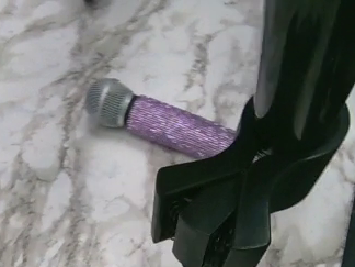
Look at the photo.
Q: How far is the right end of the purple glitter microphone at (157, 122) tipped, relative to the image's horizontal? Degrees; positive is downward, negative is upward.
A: 22
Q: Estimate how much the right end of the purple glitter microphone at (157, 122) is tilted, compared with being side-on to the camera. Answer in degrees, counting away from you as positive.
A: -7
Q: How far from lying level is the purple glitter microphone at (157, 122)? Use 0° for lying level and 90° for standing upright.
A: 5 degrees
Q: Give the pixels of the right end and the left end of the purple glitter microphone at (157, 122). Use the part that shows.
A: (228, 150) and (86, 94)
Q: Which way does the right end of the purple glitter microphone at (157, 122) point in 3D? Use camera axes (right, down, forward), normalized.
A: (0.92, 0.38, -0.07)
